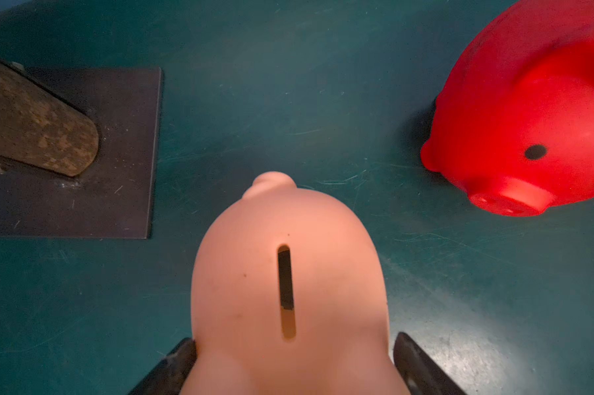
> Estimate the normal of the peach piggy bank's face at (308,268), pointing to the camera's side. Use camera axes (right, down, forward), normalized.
x=0.03, y=-0.36, z=-0.93
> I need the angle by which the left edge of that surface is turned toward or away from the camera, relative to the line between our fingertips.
Toward by 1 degree
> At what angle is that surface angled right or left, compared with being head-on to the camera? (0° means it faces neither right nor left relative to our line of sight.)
Right by 5 degrees
